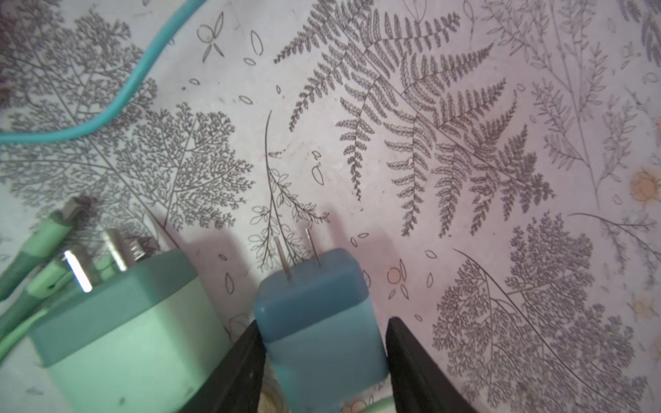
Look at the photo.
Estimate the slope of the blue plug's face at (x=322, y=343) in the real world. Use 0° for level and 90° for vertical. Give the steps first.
Normal (right, down, forward): x=0.12, y=0.08, z=-0.99
Up: x=0.17, y=0.05, z=-0.98
Result: 4°

